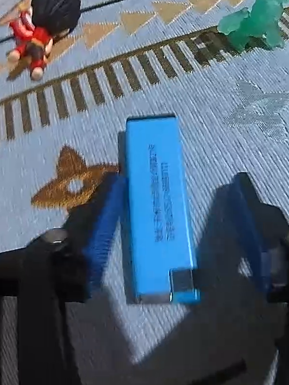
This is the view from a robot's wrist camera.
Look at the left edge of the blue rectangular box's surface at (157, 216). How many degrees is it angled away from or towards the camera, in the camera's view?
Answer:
away by 2°
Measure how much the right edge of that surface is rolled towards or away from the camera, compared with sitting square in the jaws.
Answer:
0°
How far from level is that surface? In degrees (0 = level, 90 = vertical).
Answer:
1°
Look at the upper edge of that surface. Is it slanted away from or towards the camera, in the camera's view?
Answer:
away
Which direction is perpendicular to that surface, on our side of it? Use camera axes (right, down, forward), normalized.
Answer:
(-0.07, -0.32, -0.95)
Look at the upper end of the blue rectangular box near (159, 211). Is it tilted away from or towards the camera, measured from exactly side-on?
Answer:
away
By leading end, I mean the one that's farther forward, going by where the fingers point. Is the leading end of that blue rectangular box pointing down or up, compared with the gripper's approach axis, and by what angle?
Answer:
up by 39°
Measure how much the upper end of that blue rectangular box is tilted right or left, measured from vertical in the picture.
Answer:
left by 5°
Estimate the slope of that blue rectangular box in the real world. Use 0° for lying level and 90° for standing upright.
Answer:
0°
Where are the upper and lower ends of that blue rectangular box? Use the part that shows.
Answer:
(151, 116) and (169, 305)
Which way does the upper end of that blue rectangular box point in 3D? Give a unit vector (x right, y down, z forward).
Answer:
(-0.06, -0.95, 0.32)
